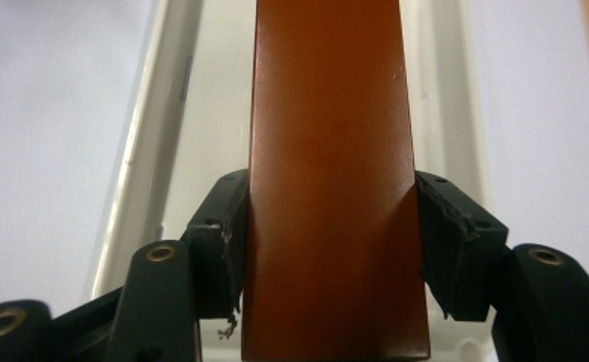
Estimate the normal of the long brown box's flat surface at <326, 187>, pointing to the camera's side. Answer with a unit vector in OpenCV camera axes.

[0.03, -0.26, -0.97]

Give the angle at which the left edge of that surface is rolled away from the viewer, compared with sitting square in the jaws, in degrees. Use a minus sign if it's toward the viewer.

-2

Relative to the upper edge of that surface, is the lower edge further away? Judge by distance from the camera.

No

